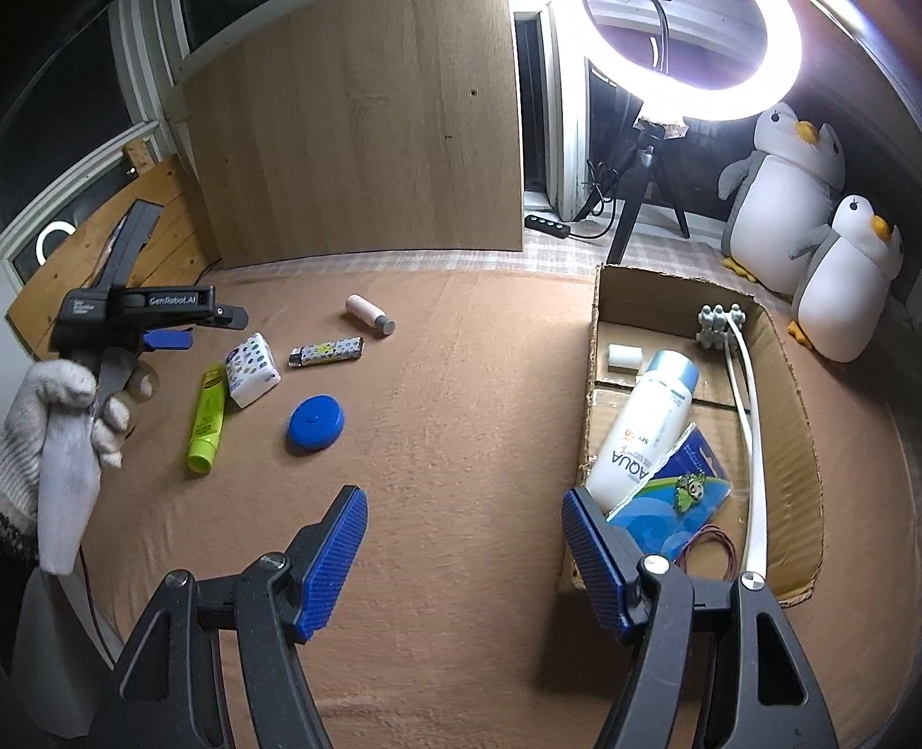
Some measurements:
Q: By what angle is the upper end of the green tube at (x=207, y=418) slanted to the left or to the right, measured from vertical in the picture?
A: to the right by 9 degrees
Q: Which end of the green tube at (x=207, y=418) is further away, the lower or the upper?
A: the upper end
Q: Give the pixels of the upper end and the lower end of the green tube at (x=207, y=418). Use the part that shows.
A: (x=218, y=364) and (x=200, y=473)
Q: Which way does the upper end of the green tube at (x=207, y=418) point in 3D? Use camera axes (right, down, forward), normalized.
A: [-0.38, -0.60, 0.70]
